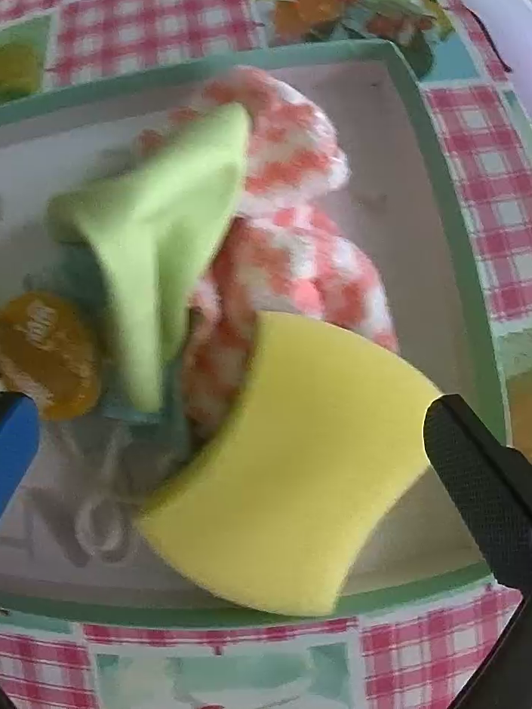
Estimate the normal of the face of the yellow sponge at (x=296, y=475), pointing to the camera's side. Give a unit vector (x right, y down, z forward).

(0.04, 0.10, -0.99)

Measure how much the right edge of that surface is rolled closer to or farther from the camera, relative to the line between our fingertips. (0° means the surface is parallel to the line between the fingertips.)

3° closer

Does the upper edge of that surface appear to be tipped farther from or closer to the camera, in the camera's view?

Closer

